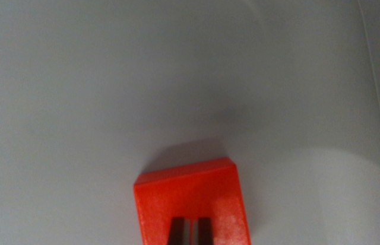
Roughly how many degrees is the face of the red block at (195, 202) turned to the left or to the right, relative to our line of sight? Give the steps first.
Normal (right, down, forward): [0.04, 0.05, -1.00]
Result: to the right by 3 degrees
